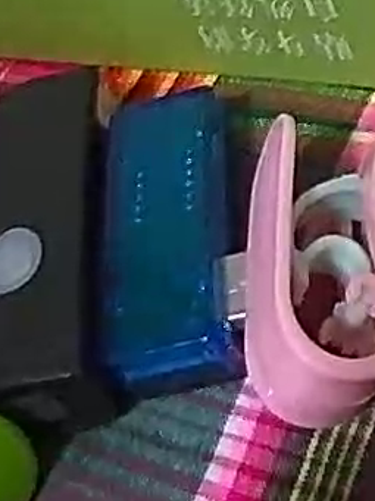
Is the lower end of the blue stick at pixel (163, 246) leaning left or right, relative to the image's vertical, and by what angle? left by 3°
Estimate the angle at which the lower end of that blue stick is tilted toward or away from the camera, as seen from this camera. toward by 32°
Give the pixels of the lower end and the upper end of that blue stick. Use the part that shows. (161, 407) and (176, 85)
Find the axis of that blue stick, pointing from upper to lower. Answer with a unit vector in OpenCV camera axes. x=-0.04, y=0.86, z=-0.51
